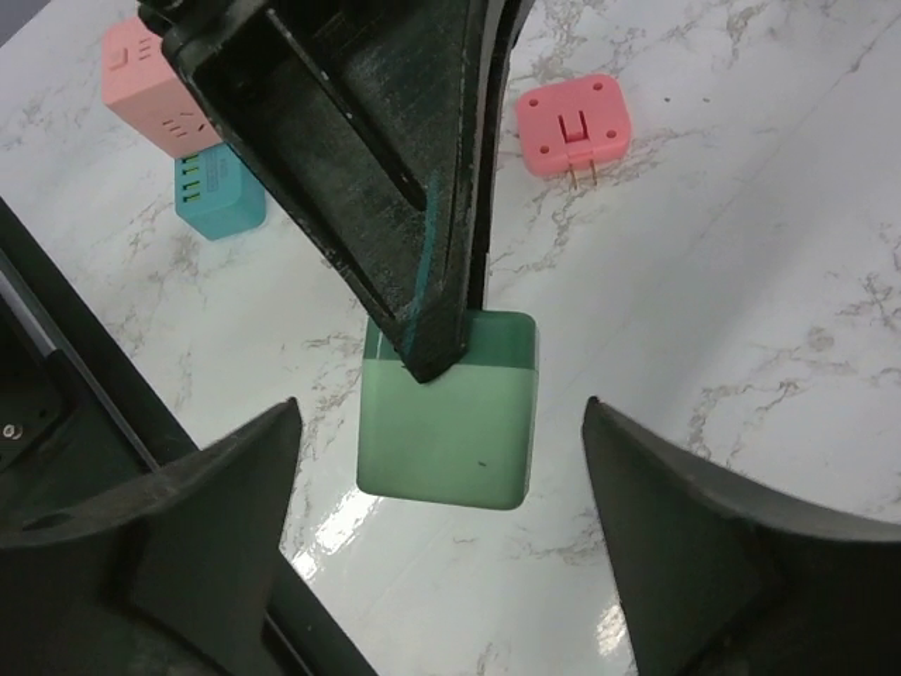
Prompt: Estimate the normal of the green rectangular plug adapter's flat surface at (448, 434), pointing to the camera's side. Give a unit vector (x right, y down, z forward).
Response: [-0.18, -0.01, -0.98]

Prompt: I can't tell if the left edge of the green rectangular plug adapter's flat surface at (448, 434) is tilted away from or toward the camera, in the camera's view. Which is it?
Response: away

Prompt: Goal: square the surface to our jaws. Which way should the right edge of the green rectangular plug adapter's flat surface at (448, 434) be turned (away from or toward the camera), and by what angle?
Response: turn it 11 deg away from the camera

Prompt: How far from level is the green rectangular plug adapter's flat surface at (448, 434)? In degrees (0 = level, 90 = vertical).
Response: 17 deg

